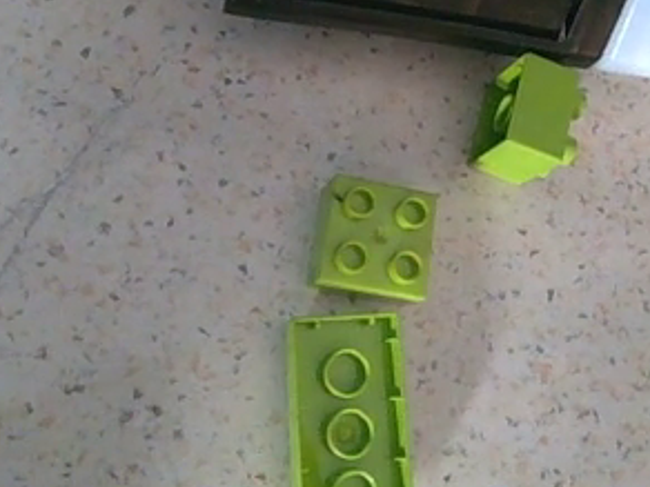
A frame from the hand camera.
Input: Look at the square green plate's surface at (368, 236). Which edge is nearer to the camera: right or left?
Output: Left
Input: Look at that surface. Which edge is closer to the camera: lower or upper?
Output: Lower
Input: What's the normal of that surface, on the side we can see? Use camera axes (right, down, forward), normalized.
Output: x=0.18, y=-0.14, z=-0.97
